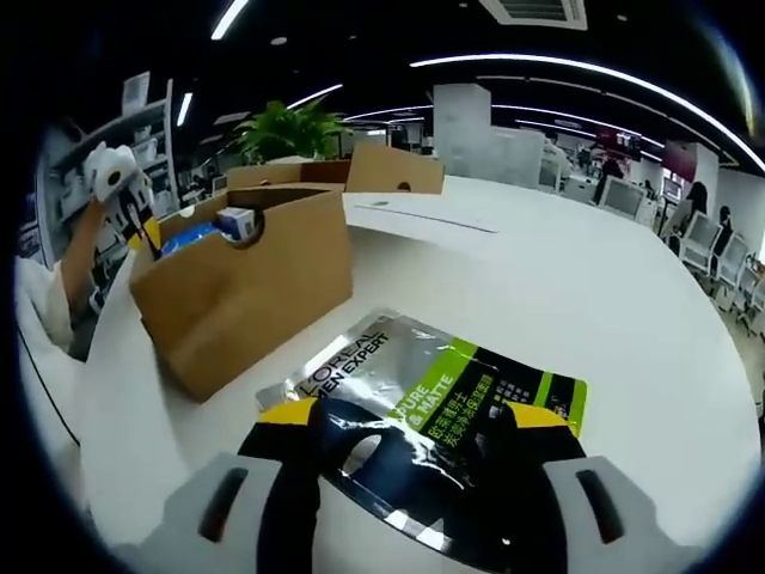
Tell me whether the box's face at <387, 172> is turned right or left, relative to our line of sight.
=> right
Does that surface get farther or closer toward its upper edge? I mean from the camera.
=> closer
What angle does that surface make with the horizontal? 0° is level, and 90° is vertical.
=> 86 degrees
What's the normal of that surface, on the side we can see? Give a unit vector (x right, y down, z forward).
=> (0.77, 0.36, -0.53)
